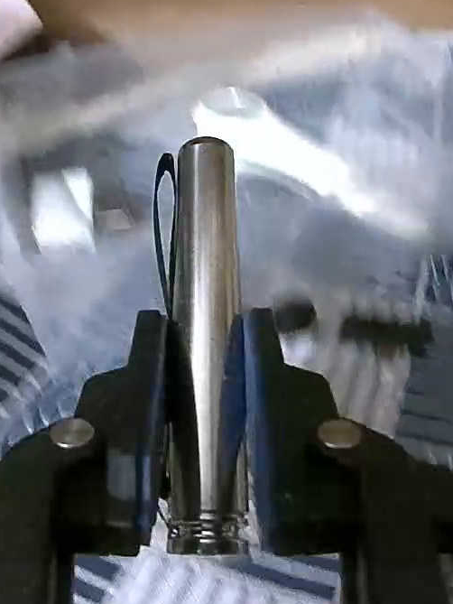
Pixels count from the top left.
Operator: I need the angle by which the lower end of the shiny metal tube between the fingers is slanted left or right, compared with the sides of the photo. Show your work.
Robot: Ends: lower (x=208, y=554); upper (x=205, y=137)
Result: 0°.
